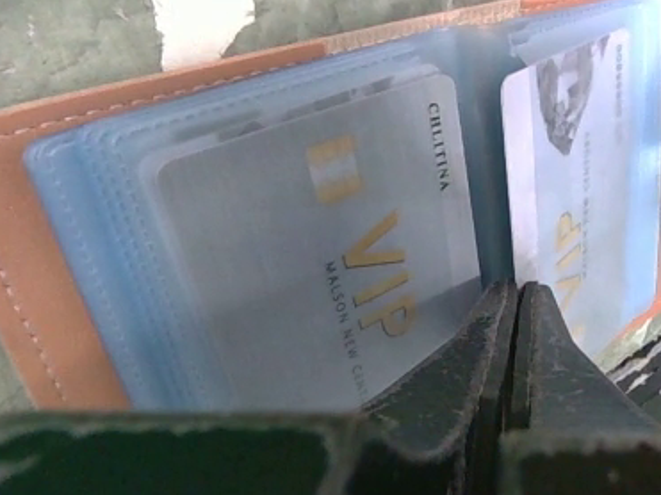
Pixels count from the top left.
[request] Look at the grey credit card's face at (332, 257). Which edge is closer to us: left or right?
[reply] The left edge
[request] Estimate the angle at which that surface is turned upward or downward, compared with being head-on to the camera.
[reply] Downward by 16°
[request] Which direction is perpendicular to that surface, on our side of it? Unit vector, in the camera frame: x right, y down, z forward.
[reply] [0.42, 0.24, -0.88]
